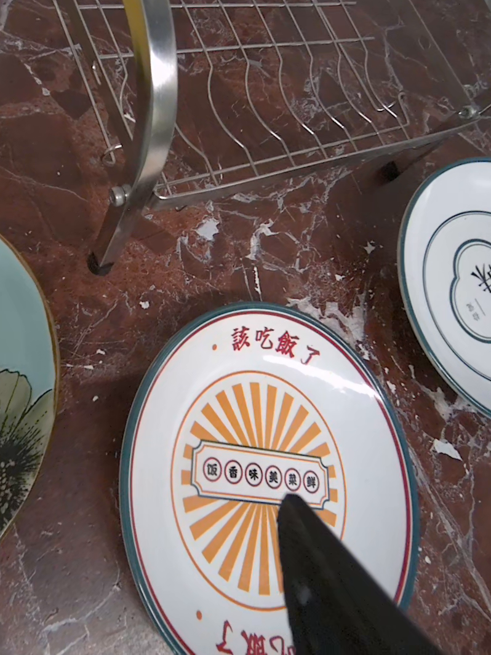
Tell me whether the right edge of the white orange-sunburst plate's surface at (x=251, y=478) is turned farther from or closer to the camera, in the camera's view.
Farther.

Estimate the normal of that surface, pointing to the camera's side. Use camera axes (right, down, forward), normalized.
x=0.53, y=-0.24, z=-0.81

